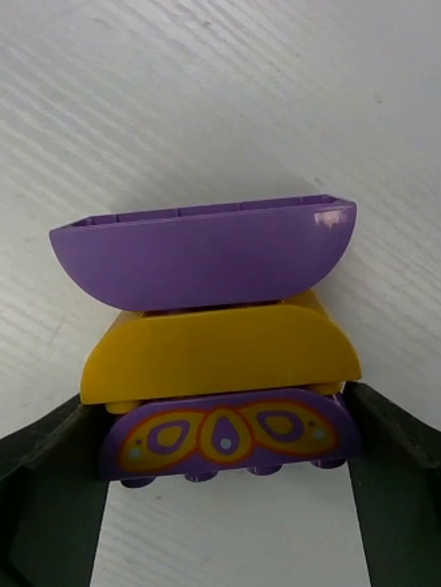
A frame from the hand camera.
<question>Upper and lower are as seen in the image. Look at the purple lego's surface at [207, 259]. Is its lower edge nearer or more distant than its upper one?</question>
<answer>More distant</answer>
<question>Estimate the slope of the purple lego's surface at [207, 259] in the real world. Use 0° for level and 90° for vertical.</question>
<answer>8°</answer>
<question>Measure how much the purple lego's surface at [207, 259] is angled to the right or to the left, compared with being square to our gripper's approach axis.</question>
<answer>Right by 3°</answer>
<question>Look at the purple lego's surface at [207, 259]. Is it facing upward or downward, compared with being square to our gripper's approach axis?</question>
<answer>Up</answer>
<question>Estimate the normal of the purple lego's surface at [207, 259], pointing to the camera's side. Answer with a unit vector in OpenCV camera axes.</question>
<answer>x=0.01, y=0.35, z=-0.94</answer>
